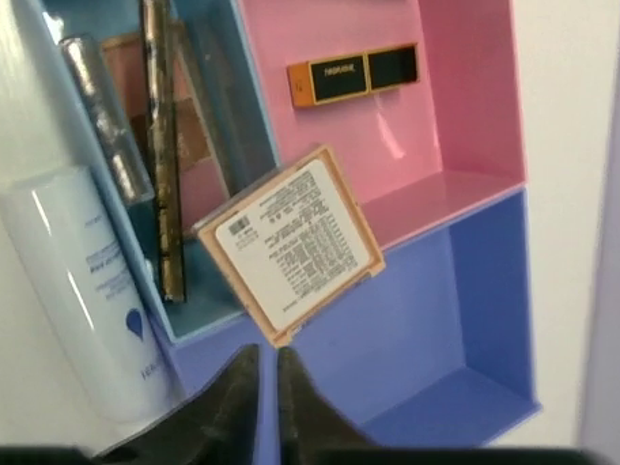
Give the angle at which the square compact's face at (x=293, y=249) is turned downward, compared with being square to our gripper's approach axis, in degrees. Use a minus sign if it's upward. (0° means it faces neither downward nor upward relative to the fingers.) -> -34
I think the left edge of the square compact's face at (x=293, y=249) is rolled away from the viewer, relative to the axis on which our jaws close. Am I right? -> No
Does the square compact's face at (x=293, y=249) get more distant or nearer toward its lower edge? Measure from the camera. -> More distant
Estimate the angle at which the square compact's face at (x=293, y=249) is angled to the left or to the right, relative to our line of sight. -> 25 degrees right
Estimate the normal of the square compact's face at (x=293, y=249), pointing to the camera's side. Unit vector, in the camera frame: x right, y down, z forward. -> [0.44, 0.15, -0.89]
